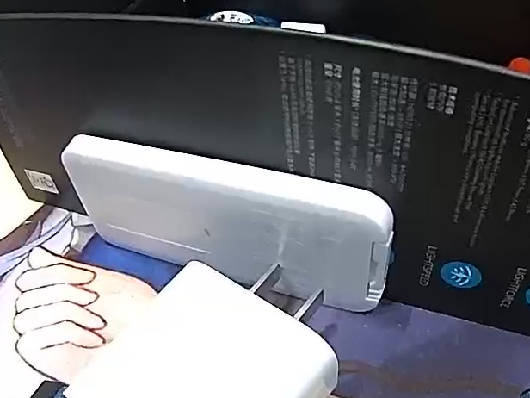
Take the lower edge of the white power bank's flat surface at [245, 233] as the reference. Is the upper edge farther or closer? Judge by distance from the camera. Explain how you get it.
Normal (right, down, forward): [-0.37, 0.68, -0.64]
Result: closer
